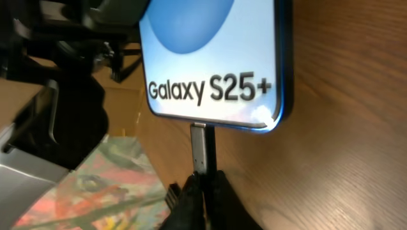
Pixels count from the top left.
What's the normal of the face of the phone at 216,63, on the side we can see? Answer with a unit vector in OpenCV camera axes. (-0.66, 0.19, -0.72)
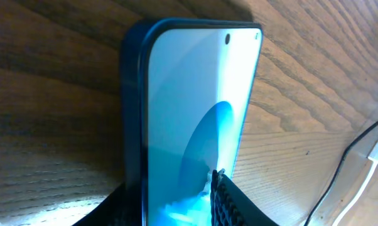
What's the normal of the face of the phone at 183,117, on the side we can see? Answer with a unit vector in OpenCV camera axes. (0.67, 0.33, -0.66)
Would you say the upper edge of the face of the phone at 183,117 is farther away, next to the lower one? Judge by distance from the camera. No.
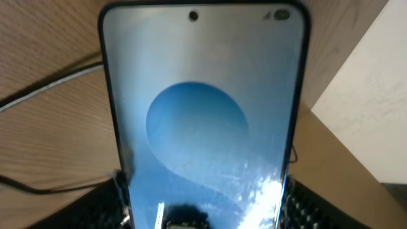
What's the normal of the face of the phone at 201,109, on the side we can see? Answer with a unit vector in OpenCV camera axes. (-0.09, 0.37, -0.92)
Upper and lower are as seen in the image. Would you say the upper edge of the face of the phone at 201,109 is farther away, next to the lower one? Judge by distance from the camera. No.
